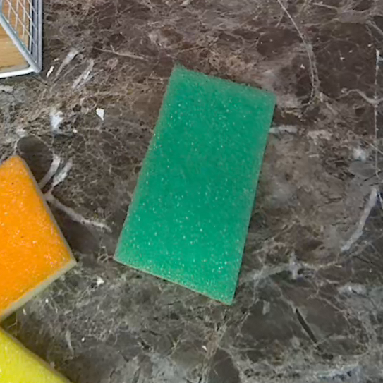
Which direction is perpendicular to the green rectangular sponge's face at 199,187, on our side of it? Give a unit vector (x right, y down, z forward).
x=-0.05, y=-0.20, z=-0.98

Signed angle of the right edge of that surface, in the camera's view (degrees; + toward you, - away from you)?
2

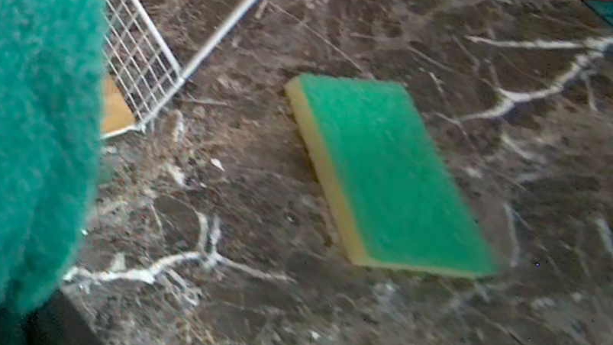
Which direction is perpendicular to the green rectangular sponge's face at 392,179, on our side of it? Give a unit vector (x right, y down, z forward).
x=0.53, y=-0.37, z=-0.76

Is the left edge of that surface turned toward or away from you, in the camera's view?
toward

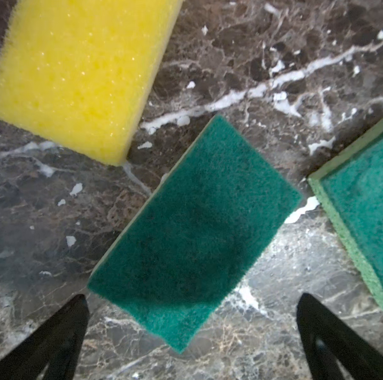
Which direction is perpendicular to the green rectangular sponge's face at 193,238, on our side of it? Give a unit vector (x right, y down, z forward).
x=0.12, y=0.12, z=-0.99

